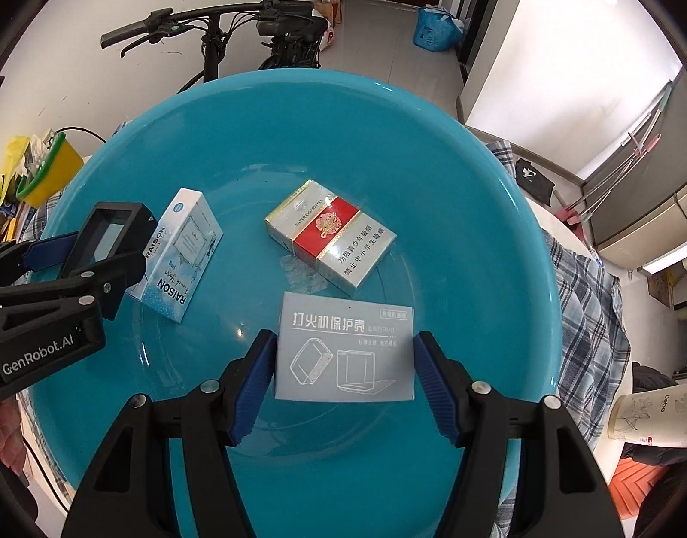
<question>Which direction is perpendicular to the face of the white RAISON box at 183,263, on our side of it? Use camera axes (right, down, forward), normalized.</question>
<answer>[0.96, 0.28, -0.08]</answer>
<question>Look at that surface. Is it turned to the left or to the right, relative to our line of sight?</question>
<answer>right</answer>
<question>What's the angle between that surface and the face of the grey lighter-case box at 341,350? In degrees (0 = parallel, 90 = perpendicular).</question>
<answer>82°</answer>
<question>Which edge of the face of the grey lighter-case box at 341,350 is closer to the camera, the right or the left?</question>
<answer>left</answer>
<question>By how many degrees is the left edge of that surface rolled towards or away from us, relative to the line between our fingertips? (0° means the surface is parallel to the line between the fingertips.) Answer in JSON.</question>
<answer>{"direction": "towards", "degrees": 10}</answer>
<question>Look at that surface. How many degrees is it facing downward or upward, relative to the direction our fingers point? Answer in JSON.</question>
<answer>{"direction": "up", "degrees": 40}</answer>
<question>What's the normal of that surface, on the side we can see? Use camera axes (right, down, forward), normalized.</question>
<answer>[0.18, -0.41, -0.89]</answer>
